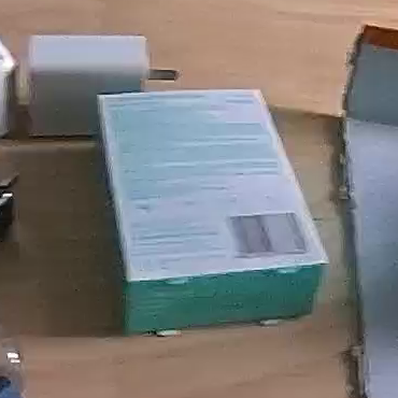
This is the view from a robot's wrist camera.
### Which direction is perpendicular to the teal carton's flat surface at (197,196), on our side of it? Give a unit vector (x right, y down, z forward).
(0.10, -0.69, -0.71)

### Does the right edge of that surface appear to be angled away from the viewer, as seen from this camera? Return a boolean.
True

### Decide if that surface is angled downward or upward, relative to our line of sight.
Up

